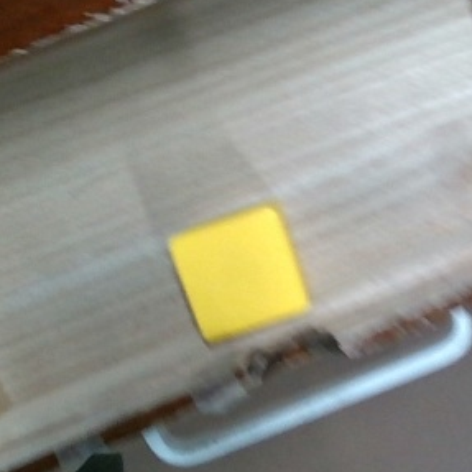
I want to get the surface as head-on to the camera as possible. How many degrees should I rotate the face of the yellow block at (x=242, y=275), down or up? Turn it up by 8 degrees.
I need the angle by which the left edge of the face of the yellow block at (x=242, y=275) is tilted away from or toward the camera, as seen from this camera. Away by 6 degrees.
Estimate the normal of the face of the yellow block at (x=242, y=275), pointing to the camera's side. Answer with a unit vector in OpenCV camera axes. (-0.11, 0.08, -0.99)
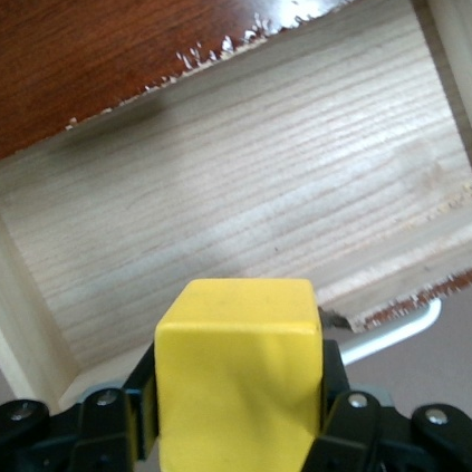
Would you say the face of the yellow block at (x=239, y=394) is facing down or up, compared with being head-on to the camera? Down.
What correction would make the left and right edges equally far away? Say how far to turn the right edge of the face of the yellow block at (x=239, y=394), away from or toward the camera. Turn it away from the camera by 7 degrees.
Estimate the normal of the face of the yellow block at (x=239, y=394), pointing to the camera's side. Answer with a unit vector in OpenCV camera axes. (-0.12, 0.13, -0.98)
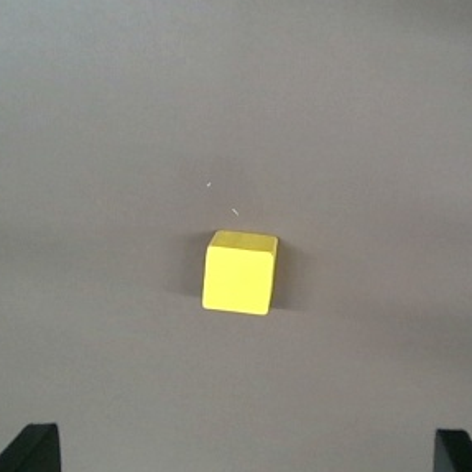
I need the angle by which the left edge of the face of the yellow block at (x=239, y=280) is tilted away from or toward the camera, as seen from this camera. Away by 7 degrees.
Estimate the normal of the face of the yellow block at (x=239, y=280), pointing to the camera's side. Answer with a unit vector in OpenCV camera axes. (-0.12, 0.23, -0.97)
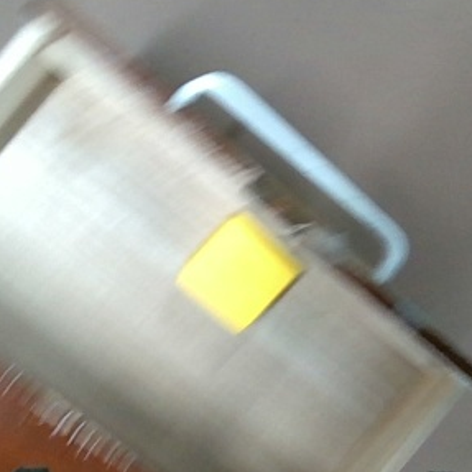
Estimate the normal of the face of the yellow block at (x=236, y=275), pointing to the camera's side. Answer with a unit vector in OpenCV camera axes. (-0.26, 0.31, -0.92)
